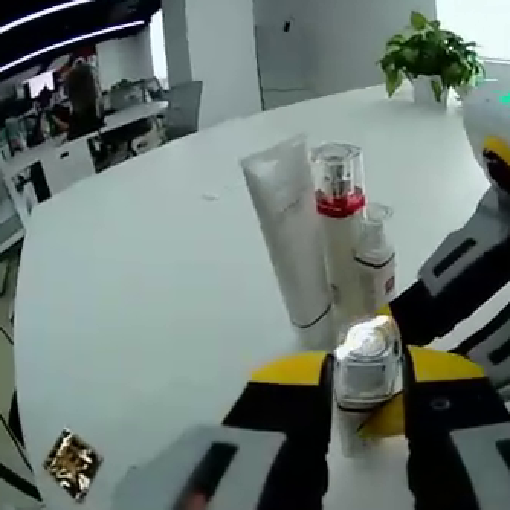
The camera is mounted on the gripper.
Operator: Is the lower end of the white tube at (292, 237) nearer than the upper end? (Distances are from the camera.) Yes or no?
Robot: No
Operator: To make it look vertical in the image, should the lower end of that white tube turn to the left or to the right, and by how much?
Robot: Turn it 12 deg to the left
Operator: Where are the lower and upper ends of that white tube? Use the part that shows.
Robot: (315, 332) and (274, 141)
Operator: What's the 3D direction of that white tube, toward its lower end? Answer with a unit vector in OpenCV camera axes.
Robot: (0.24, 0.82, 0.52)
